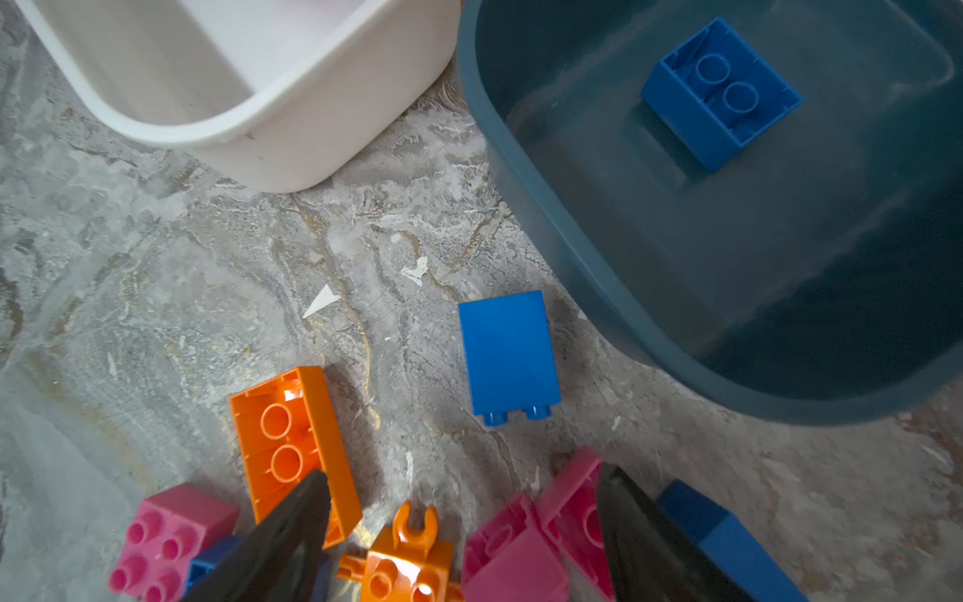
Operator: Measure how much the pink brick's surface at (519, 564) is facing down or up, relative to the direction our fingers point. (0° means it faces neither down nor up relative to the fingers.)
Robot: Up by 42°
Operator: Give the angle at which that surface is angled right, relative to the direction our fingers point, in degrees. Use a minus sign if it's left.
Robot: -9
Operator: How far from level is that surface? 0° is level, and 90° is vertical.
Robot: 7°
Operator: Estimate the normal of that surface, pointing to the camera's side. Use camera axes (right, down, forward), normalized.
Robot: [-0.04, -0.25, -0.97]
